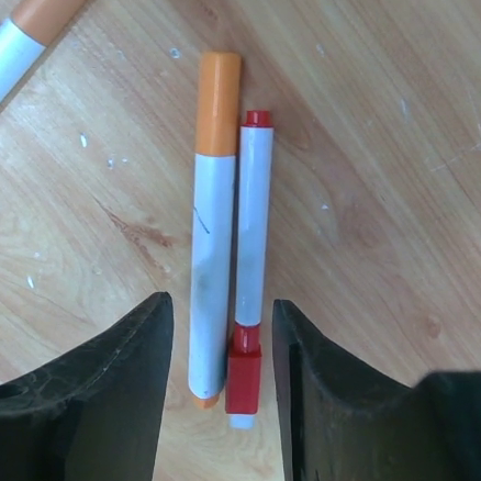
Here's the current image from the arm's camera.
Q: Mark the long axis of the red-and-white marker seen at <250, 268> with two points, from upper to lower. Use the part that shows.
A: <260, 111> and <240, 428>
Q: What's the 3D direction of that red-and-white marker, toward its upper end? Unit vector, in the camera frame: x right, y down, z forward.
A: (0.05, -0.97, -0.25)
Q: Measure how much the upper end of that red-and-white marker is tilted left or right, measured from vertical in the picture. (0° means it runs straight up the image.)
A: Right by 3 deg
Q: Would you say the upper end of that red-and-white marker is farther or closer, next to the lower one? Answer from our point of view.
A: Closer
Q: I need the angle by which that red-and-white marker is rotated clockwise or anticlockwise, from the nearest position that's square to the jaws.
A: Clockwise by 4 deg
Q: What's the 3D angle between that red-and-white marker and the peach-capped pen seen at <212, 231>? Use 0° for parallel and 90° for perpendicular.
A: 2 deg
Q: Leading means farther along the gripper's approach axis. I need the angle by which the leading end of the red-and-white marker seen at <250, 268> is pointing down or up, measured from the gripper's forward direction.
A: Up by 56 deg
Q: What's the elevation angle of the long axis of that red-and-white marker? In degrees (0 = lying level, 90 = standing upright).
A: 2 deg
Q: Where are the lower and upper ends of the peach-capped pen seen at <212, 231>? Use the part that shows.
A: <205, 408> and <219, 51>
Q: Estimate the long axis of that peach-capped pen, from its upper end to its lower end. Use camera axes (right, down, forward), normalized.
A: (-0.06, 0.95, 0.29)
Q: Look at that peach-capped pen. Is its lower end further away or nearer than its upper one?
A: Further away
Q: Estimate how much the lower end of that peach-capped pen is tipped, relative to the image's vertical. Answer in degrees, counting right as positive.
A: -2
